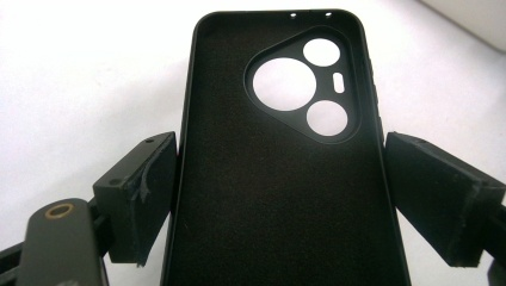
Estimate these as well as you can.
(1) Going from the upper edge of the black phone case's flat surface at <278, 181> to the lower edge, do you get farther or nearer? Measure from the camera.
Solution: Nearer.
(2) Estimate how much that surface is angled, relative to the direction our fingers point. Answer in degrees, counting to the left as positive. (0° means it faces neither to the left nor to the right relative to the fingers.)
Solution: 1
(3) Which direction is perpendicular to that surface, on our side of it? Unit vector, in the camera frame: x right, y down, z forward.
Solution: (-0.02, -0.36, -0.93)
